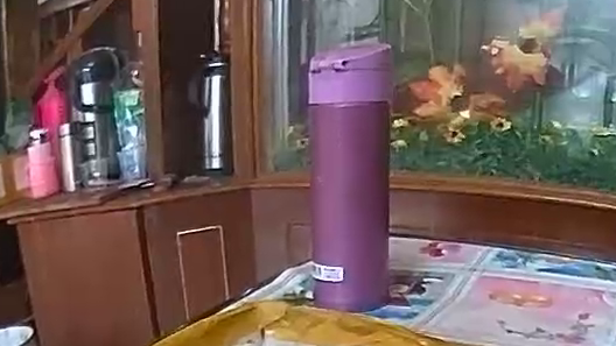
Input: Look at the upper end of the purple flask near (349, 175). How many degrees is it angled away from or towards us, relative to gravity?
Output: 0 deg
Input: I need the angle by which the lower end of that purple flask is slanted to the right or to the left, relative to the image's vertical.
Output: 2 deg left
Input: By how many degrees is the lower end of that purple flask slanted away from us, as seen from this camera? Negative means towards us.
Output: 7
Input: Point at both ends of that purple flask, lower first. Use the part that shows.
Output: (346, 310) and (355, 42)
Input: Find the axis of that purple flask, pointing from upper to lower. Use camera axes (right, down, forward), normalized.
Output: x=0.01, y=0.99, z=0.11
